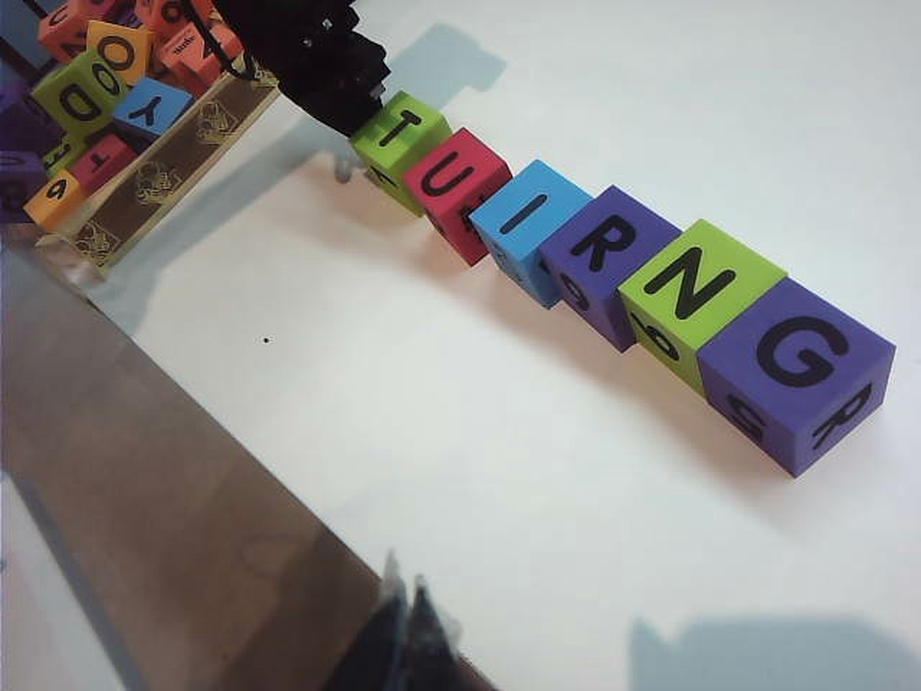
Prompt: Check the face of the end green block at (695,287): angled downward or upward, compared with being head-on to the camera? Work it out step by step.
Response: Normal (right, down, forward): [-0.37, -0.49, -0.79]
Result: Up.

